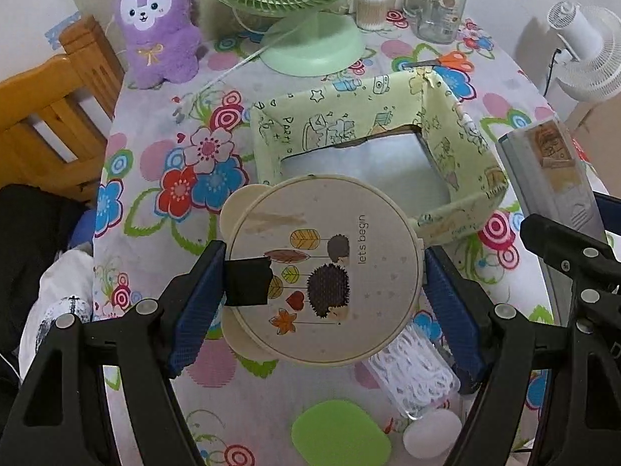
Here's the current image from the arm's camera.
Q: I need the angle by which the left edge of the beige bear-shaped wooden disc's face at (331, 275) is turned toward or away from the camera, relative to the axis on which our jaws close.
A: away by 2 degrees
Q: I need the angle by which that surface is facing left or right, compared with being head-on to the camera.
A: 0 degrees
